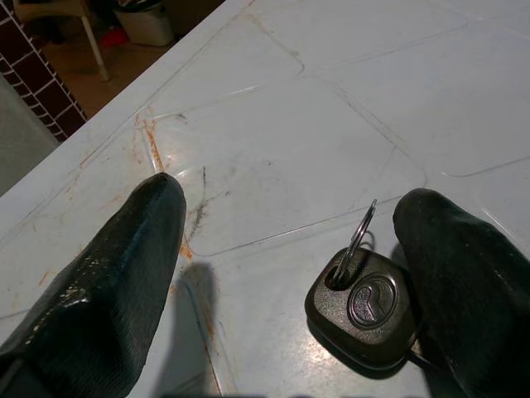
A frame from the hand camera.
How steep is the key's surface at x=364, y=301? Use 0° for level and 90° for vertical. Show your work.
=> Normal (right, down, forward): (-0.22, -0.60, -0.77)
Up: (-0.14, -0.63, -0.77)
Result: 5 degrees
